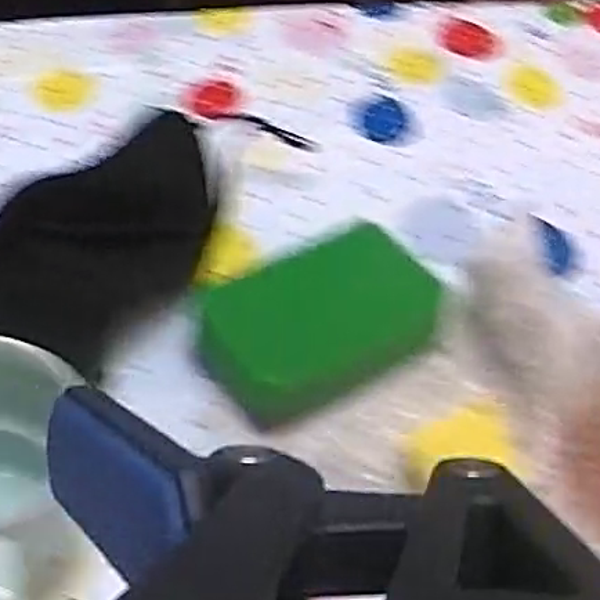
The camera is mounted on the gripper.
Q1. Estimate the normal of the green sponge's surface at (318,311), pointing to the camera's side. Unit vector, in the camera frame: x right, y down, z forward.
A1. [0.11, -0.72, -0.68]

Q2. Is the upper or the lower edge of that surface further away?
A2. upper

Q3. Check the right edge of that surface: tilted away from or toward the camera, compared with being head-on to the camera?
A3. away

